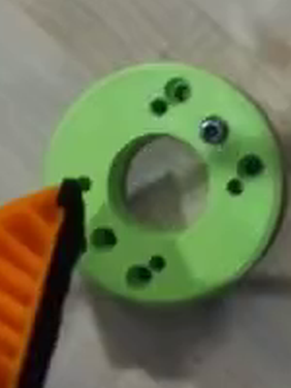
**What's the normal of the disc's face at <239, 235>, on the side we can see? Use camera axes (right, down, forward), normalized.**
[-0.24, 0.05, -0.97]

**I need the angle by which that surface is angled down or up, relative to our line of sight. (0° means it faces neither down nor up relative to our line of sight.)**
down by 6°

